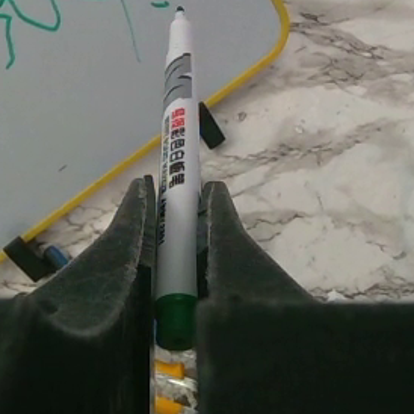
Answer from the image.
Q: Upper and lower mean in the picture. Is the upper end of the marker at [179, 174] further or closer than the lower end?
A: further
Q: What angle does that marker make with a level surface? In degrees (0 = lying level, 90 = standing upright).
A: 24 degrees
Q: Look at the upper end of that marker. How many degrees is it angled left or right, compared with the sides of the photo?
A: 0 degrees
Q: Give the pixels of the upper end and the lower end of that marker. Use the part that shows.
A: [180, 8] and [178, 349]
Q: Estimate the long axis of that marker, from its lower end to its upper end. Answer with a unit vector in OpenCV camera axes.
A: x=-0.03, y=-0.67, z=0.74
